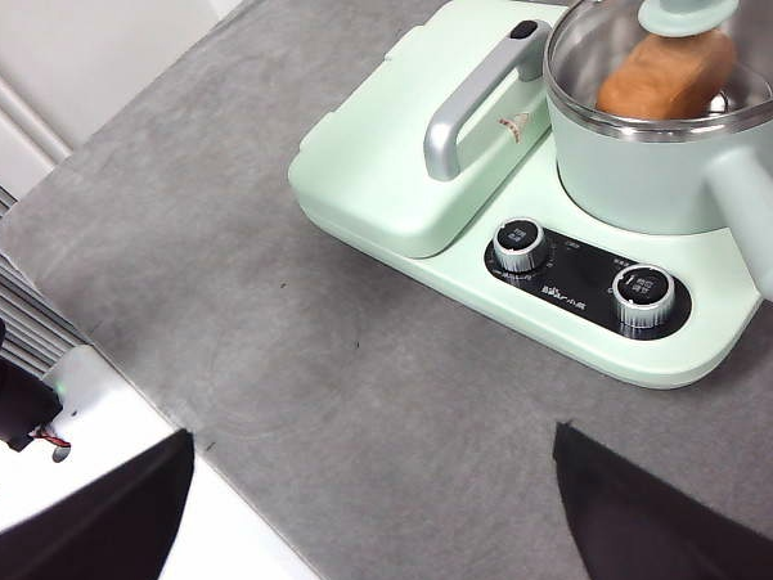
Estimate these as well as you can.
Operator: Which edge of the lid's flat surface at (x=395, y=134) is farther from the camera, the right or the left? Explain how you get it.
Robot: Normal (right, down, forward): x=-0.33, y=-0.55, z=-0.77
Result: The left edge
